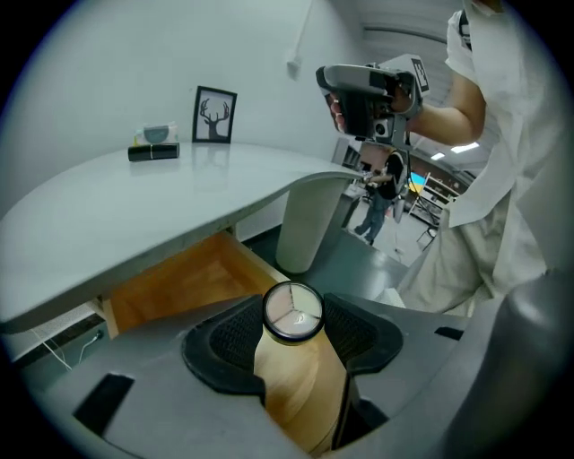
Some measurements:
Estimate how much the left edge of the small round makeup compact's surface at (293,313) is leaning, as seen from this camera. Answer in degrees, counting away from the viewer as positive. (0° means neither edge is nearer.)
-7
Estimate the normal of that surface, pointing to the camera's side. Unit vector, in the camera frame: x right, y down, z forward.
x=0.08, y=-0.66, z=-0.74
